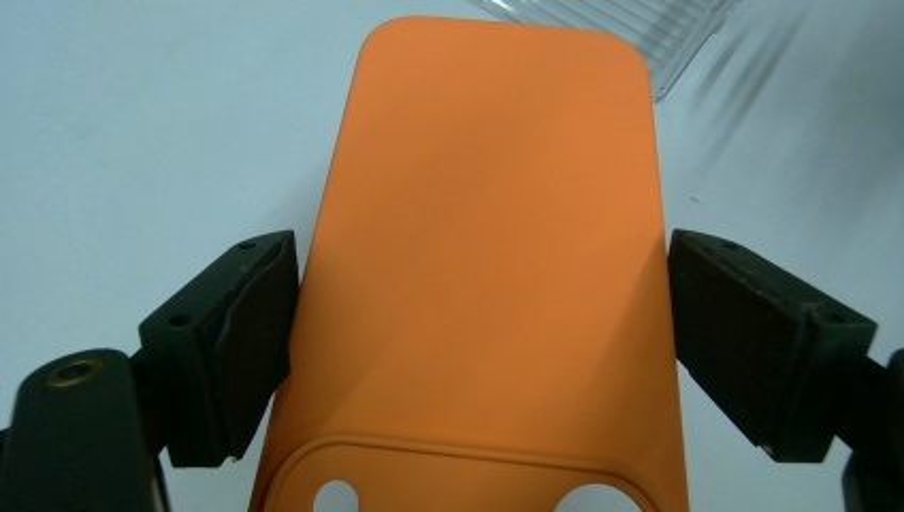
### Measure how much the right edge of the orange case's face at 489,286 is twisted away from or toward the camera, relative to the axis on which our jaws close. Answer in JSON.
{"direction": "away", "degrees": 2}

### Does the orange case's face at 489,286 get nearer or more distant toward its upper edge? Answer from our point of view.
more distant

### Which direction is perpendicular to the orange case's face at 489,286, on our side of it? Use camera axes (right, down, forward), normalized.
x=0.03, y=-0.38, z=-0.92

